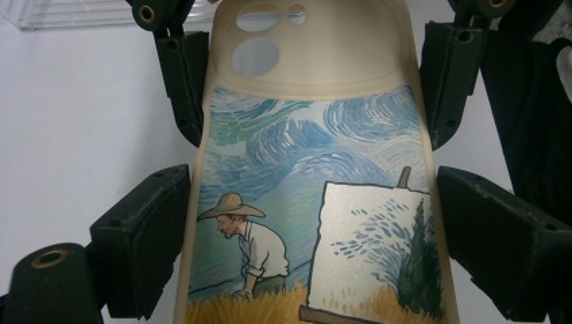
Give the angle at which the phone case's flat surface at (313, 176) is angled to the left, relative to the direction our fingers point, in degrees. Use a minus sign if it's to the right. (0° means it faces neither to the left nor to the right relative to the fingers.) 0
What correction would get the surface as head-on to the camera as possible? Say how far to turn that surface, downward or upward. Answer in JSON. {"turn": "down", "degrees": 17}
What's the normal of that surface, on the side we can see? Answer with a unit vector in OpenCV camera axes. x=0.00, y=-0.34, z=-0.94
